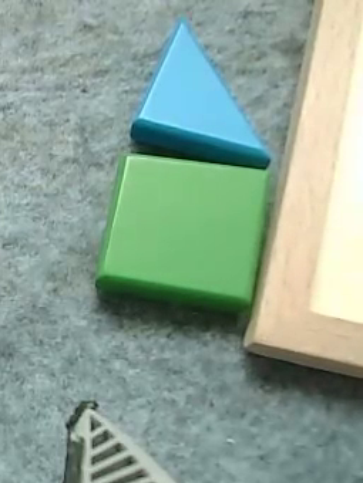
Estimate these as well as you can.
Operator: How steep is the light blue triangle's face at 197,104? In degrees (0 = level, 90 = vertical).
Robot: 1 deg
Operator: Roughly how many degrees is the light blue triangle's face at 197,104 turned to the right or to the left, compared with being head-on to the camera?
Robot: Right by 11 deg
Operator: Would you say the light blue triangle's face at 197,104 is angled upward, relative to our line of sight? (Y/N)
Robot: Y
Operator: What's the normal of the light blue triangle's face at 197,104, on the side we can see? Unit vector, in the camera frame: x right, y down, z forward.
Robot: (0.17, -0.39, -0.90)
